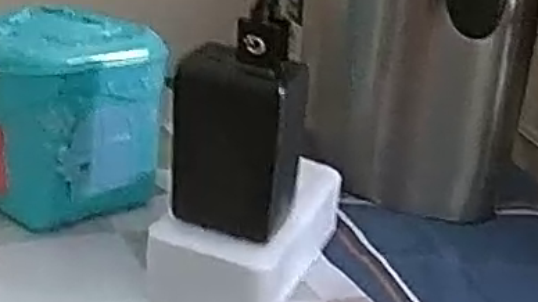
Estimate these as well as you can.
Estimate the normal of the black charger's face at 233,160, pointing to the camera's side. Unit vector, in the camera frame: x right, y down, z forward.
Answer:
x=-0.25, y=0.35, z=-0.90
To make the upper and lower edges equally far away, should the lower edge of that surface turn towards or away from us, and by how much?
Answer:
Turn it 23° towards us.
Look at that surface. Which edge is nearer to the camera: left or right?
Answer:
Right.
